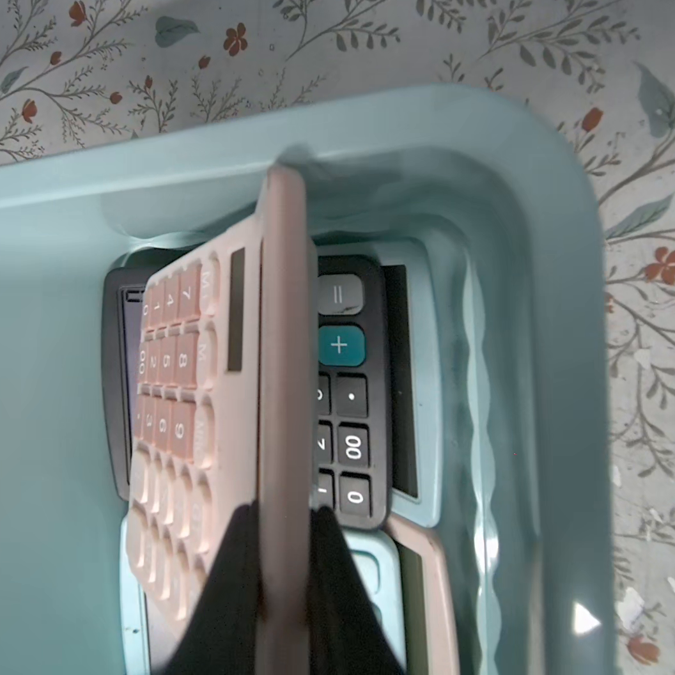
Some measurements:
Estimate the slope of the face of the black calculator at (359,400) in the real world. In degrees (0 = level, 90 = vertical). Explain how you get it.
Normal (right, down, forward): [-0.31, 0.18, -0.94]
Up: [-0.24, 0.16, -0.96]
Result: 4 degrees.

